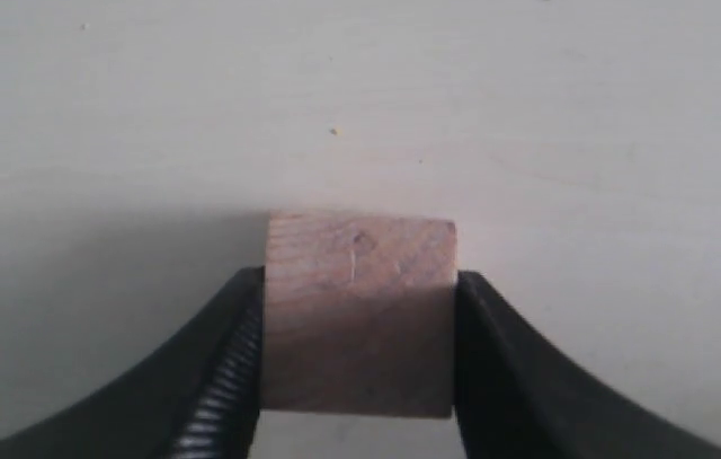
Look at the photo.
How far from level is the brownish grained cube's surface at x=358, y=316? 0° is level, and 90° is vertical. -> 3 degrees.
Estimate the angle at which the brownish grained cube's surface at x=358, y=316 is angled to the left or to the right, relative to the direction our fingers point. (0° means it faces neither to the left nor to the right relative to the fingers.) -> 1 degree right.
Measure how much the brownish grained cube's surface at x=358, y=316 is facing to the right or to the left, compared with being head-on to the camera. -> 1 degree right.
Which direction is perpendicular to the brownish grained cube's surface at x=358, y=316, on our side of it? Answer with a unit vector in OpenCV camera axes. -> x=0.02, y=0.02, z=-1.00
